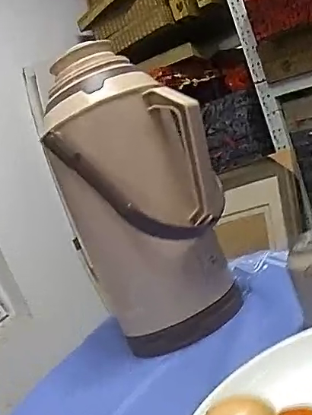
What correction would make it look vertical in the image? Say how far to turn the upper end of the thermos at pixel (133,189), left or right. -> Turn it right by 19°
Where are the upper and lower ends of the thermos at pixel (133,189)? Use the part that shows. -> (87,36) and (192,344)
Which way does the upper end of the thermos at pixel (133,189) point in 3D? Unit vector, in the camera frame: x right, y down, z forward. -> x=-0.35, y=-0.93, z=-0.04
